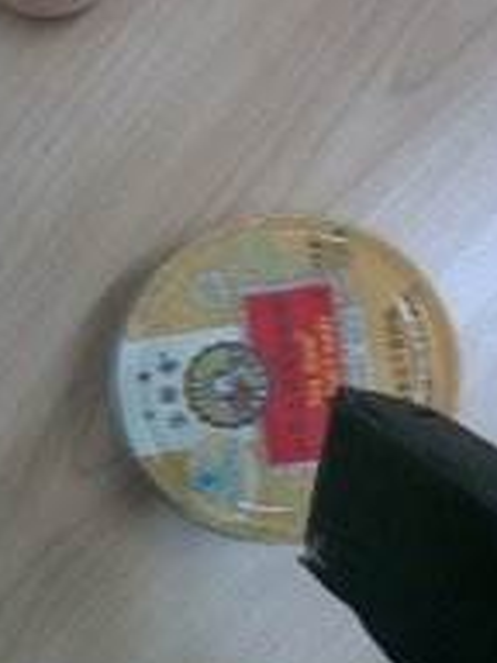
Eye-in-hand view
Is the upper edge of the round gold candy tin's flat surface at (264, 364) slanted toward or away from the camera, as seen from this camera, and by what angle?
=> 5 degrees away
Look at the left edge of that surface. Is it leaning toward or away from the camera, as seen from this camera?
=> toward
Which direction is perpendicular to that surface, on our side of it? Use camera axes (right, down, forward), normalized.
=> x=0.21, y=-0.13, z=-0.97
